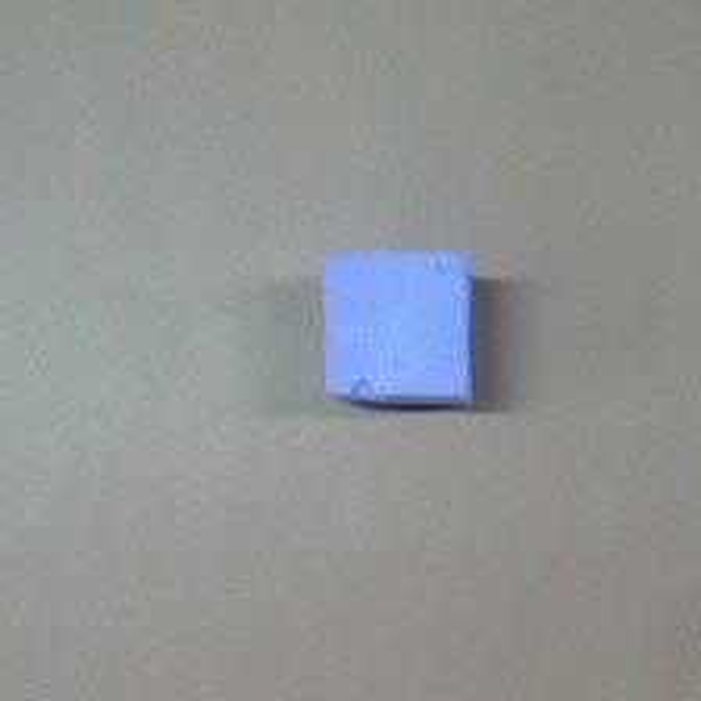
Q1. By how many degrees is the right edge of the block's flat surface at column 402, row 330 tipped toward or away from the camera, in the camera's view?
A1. 5 degrees toward

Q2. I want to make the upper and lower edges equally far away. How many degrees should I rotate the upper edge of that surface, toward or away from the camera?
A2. Turn it 6 degrees toward the camera

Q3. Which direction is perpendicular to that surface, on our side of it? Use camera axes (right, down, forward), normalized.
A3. [-0.12, -0.09, -0.99]

